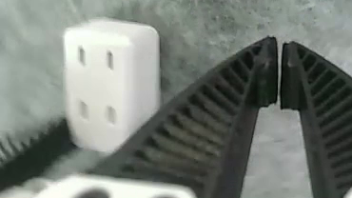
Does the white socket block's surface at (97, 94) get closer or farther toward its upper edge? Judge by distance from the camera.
closer
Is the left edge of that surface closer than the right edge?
no
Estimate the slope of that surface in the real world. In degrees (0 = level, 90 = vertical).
5°
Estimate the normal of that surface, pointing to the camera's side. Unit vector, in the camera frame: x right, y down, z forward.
[-0.43, 0.36, -0.82]
